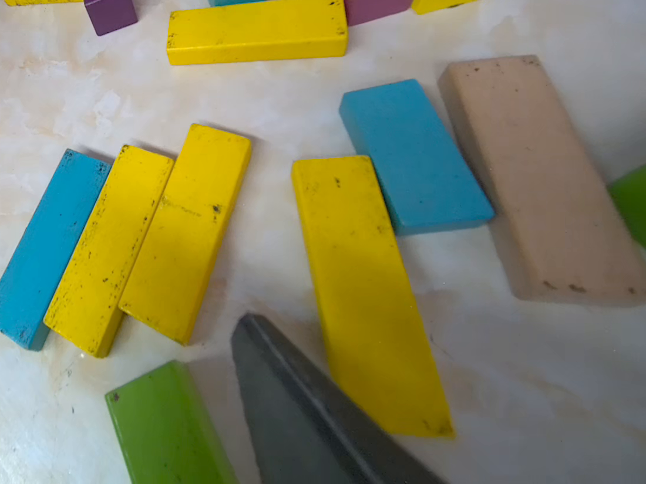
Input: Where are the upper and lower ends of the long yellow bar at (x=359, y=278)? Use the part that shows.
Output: (x=327, y=155) and (x=401, y=434)
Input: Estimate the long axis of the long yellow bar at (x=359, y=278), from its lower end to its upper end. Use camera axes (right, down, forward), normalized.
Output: [-0.15, -0.95, 0.27]
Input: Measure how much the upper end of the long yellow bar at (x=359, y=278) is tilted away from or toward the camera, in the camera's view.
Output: 13 degrees away from the camera
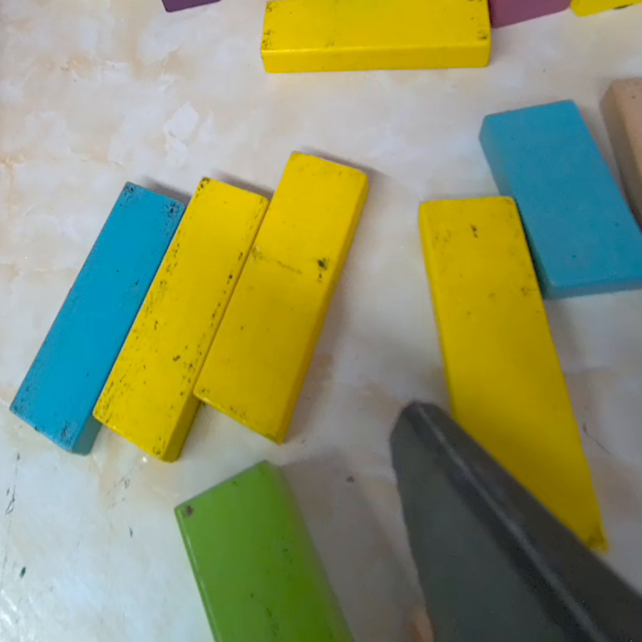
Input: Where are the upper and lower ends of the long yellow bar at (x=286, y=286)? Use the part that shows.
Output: (x=331, y=159) and (x=238, y=422)
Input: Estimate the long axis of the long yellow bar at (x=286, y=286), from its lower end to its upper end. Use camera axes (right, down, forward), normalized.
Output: [0.35, -0.91, 0.22]
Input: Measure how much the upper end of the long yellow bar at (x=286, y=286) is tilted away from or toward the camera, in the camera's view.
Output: 15 degrees away from the camera
